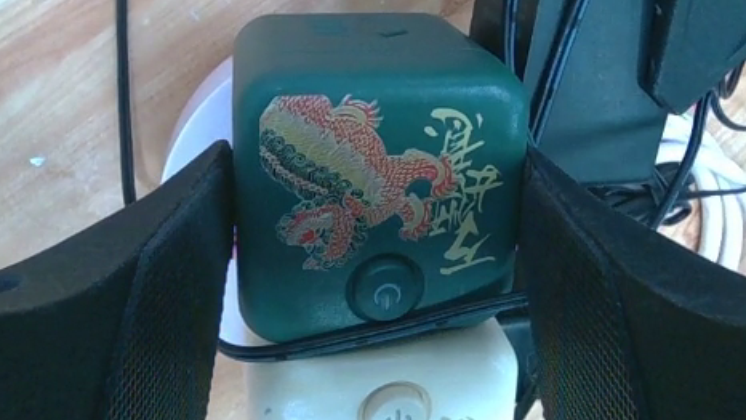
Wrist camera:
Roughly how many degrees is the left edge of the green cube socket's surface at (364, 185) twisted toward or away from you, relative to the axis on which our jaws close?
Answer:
9° toward me.
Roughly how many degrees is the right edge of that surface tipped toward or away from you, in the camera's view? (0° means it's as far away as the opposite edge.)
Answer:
7° away from me.
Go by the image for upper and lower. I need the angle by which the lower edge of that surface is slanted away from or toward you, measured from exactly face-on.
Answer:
18° away from me.
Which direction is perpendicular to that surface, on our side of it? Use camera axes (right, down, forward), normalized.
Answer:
(0.13, 0.35, -0.93)
